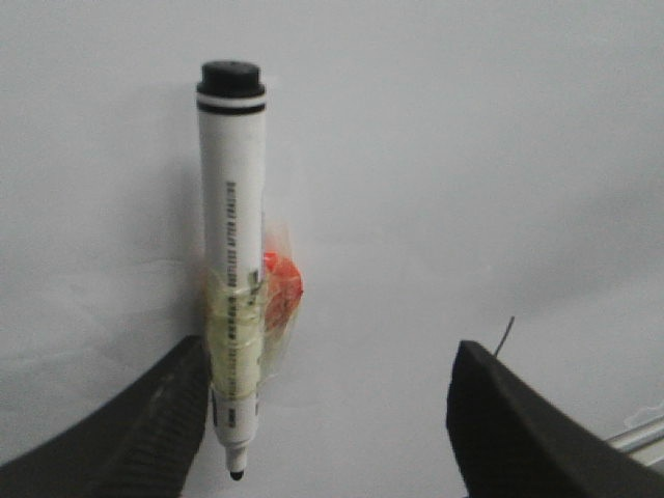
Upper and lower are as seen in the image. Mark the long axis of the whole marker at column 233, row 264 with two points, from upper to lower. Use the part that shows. column 227, row 61 and column 239, row 479
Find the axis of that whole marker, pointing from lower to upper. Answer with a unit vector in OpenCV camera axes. x=0.06, y=-0.87, z=-0.49
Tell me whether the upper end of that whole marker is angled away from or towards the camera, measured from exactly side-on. towards the camera
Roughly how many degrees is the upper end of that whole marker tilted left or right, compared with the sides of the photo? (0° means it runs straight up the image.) left by 2°
